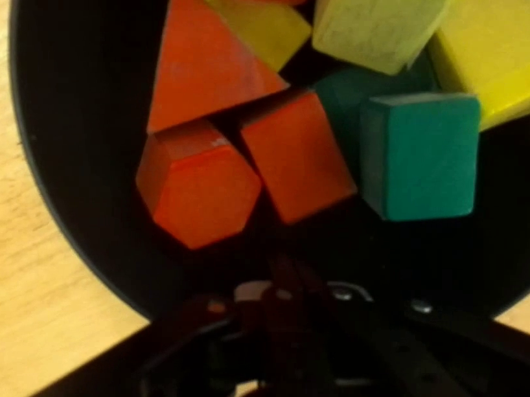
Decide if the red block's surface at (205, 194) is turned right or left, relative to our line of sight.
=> right
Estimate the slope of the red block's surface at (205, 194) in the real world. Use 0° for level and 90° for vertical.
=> 22 degrees
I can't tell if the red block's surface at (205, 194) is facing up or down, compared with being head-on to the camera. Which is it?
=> down
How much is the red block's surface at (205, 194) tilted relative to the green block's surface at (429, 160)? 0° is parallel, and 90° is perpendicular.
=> 27 degrees
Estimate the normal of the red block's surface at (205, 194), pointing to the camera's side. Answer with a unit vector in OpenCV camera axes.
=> (0.43, 0.36, -0.83)
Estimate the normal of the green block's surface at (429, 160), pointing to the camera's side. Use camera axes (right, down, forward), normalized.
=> (0.00, 0.27, -0.96)
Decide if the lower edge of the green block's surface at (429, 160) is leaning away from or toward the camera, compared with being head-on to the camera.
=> away
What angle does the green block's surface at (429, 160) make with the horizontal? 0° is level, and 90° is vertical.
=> 6 degrees
